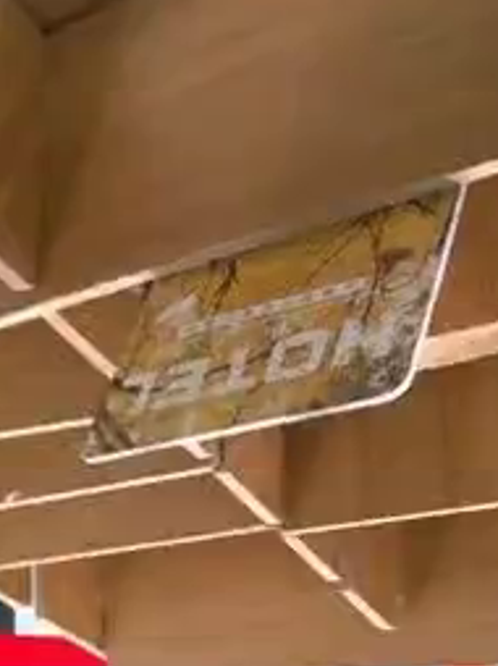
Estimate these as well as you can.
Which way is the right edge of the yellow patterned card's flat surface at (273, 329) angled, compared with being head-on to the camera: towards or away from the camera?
towards
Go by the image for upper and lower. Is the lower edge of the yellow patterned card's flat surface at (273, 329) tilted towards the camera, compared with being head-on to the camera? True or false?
true
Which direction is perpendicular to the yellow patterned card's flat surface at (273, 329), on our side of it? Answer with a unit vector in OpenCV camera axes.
[-0.54, -0.68, -0.50]
